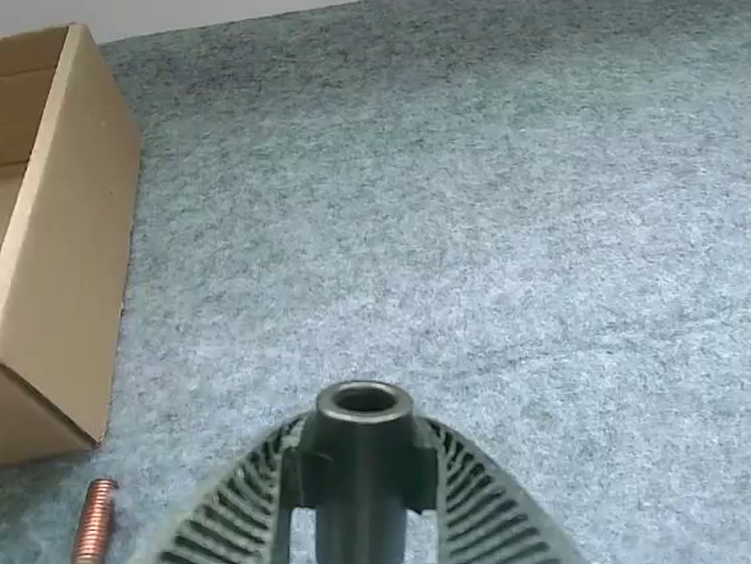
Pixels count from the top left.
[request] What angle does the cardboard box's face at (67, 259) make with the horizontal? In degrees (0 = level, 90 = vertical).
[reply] 89°
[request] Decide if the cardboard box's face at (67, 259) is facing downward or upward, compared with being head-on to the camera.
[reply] upward
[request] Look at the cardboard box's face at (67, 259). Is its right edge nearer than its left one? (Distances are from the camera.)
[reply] nope
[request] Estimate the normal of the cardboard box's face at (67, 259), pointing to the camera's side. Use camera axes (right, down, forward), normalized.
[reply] [0.99, -0.17, 0.00]
